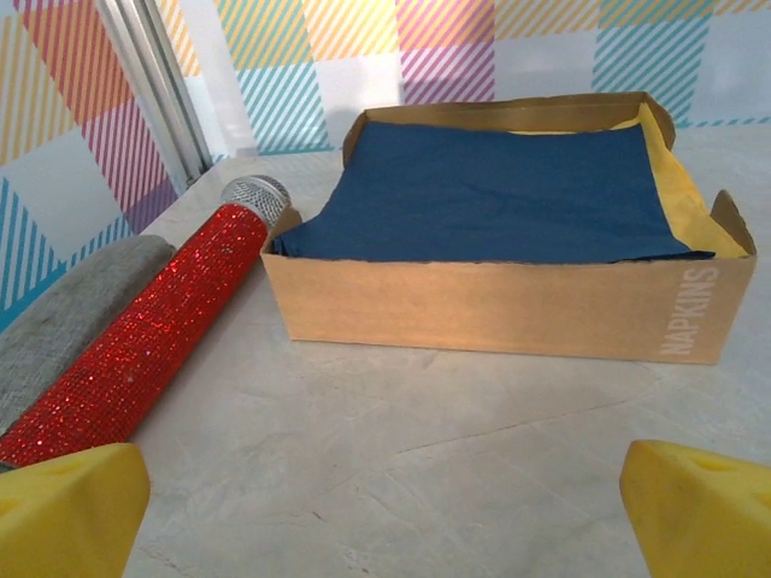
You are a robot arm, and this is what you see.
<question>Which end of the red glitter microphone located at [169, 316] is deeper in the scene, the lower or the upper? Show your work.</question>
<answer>Ends: upper [281, 185]; lower [31, 479]
Axis, lower to upper (right, down, forward): [0.26, -0.64, 0.72]
Result: the upper end</answer>
